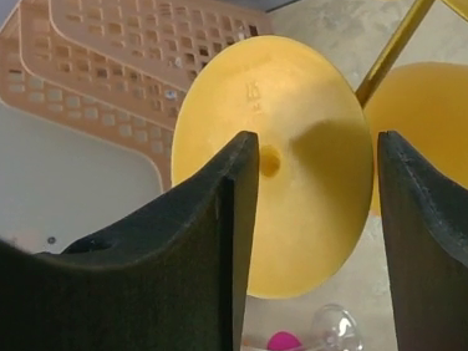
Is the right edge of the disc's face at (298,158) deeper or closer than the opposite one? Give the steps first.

Normal (right, down, forward): x=-0.63, y=0.07, z=-0.78
Result: Closer

